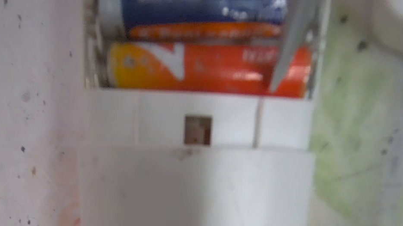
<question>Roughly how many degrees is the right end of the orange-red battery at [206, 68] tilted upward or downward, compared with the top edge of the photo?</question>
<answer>down by 3 degrees</answer>
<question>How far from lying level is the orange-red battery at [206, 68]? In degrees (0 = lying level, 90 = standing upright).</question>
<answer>21 degrees</answer>
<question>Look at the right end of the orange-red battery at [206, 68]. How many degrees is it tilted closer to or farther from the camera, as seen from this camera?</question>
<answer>closer by 1 degree</answer>
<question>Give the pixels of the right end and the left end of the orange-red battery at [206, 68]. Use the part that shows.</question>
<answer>[309, 73] and [106, 64]</answer>
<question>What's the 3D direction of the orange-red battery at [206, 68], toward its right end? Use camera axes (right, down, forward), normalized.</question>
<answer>(1.00, 0.06, -0.03)</answer>
